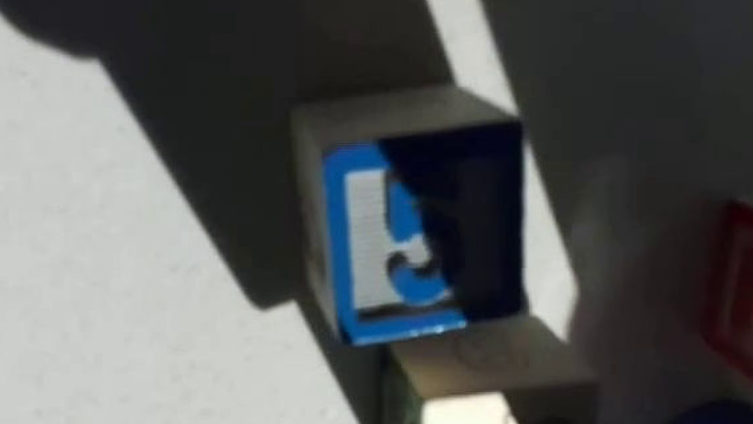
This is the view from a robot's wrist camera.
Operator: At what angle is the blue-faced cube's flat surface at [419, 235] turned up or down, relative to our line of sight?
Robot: 17° down
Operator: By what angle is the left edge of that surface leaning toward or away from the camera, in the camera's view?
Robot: 16° toward
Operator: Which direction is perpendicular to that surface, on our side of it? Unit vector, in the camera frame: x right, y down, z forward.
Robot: (0.23, 0.26, -0.94)
